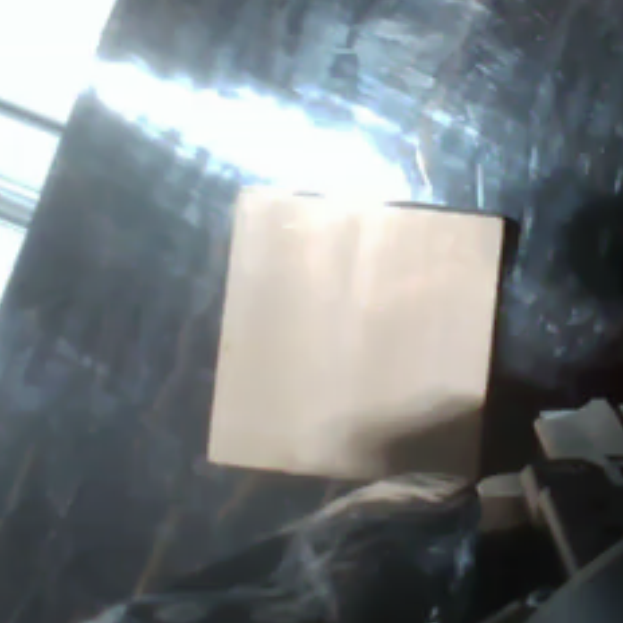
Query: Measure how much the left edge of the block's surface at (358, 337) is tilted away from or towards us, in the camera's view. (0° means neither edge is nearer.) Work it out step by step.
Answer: Normal (right, down, forward): (-0.12, 0.12, -0.99)
Result: Away from us by 5 deg
